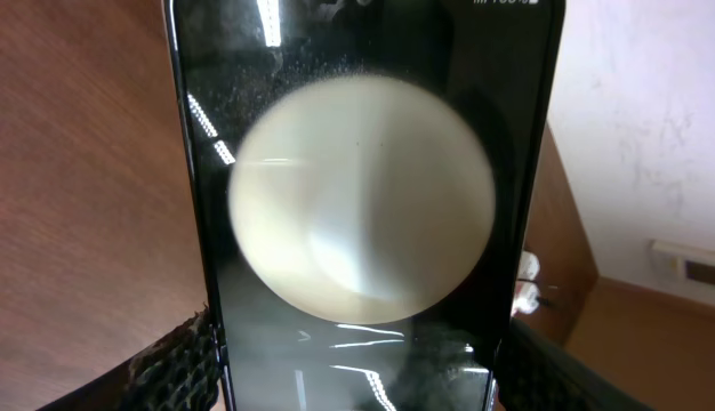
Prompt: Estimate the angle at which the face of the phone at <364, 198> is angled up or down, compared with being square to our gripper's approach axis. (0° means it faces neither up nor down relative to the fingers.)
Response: up by 10 degrees

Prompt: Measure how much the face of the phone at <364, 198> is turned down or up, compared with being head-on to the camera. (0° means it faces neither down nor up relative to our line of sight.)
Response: down by 15 degrees

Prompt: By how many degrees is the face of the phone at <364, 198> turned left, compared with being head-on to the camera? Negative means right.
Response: -2

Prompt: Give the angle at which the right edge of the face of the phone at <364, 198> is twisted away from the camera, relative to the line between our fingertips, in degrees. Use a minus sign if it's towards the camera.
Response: 2

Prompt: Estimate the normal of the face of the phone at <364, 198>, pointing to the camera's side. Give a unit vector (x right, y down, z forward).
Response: (0.01, 0.27, -0.96)

